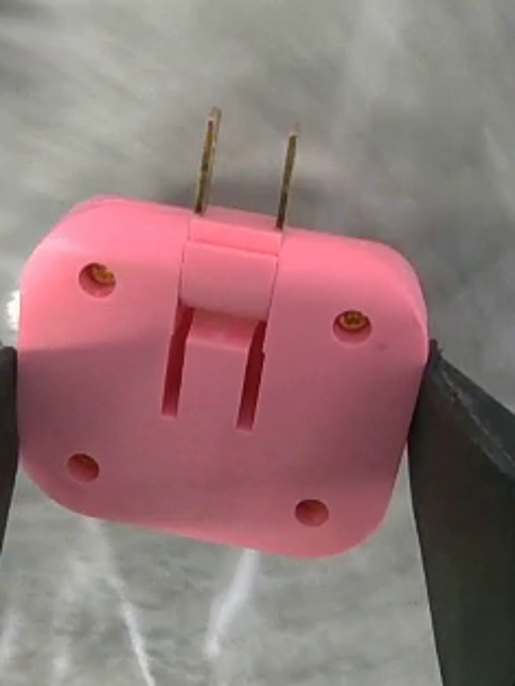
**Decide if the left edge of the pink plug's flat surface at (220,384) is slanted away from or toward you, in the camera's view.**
Away from me

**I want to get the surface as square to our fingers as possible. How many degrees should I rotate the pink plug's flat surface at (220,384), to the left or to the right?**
Turn it 7 degrees to the right

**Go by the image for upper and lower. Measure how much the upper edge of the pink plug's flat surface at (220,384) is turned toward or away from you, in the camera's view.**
29 degrees toward me

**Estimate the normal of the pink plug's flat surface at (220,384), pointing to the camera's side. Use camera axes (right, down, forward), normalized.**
(-0.11, 0.44, -0.89)

